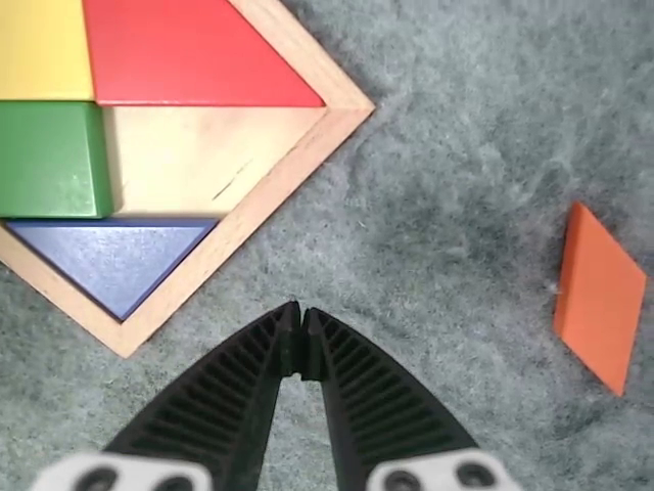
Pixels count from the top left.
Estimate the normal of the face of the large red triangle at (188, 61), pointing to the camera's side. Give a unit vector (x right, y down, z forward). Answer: x=-0.01, y=0.25, z=-0.97
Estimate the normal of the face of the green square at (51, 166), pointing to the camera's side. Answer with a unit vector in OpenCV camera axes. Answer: x=-0.01, y=0.25, z=-0.97
